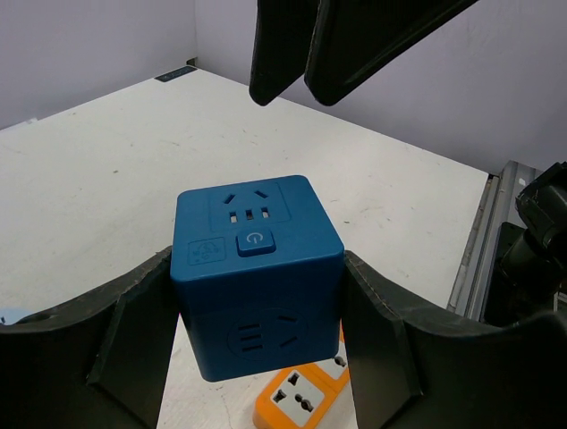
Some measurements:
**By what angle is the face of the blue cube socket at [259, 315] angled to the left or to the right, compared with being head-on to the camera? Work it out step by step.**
Normal (right, down, forward): x=0.19, y=0.51, z=-0.84
Result: To the right by 11 degrees

